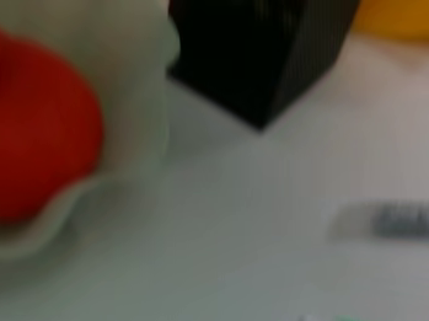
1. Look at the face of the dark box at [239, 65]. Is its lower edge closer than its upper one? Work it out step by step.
Normal (right, down, forward): (-0.56, 0.53, -0.64)
Result: No
